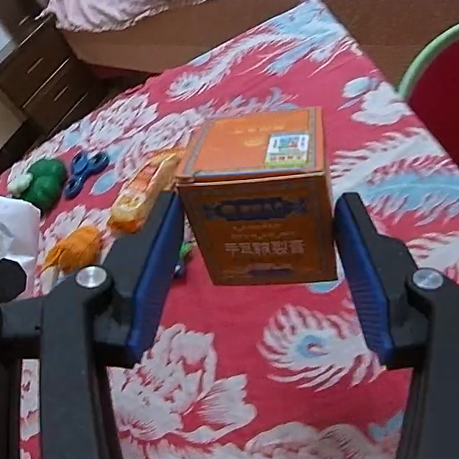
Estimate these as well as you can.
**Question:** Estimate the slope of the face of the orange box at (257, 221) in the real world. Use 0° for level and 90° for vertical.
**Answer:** 75°.

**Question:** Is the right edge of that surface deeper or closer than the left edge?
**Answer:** Closer.

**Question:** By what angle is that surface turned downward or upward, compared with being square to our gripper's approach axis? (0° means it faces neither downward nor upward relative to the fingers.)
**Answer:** Down by 10°.

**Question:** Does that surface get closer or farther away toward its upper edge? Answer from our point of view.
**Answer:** Closer.

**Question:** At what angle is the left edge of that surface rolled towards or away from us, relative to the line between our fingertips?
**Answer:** Away by 6°.

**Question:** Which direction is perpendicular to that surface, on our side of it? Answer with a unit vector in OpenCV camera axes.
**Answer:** x=-0.16, y=0.67, z=-0.72

